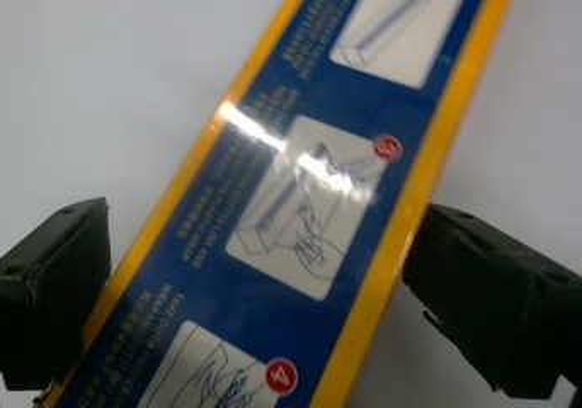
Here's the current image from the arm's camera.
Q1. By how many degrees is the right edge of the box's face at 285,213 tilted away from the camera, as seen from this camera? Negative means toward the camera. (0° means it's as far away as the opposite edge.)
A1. 1

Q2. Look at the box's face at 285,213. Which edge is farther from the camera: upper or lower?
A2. upper

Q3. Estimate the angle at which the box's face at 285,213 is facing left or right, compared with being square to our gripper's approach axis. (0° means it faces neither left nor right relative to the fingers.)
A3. left by 11°

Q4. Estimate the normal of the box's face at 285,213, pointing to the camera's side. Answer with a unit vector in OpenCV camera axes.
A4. [0.03, -0.30, -0.95]

